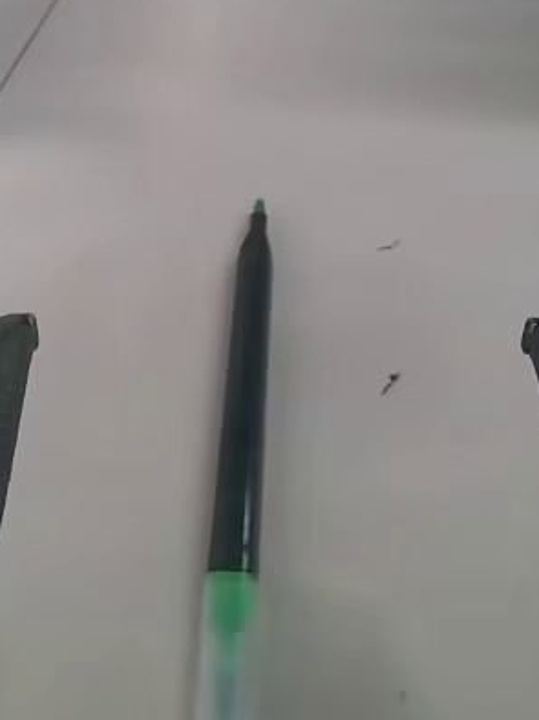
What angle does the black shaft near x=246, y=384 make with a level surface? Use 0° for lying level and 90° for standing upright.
0°.
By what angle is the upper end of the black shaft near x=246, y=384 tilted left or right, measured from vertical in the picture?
Right by 4°.
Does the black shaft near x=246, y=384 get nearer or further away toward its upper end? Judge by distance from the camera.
Further away.
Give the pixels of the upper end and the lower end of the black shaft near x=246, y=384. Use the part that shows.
x=258, y=207 and x=233, y=573
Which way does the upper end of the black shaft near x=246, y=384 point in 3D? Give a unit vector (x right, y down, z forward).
x=0.05, y=-0.86, z=0.50
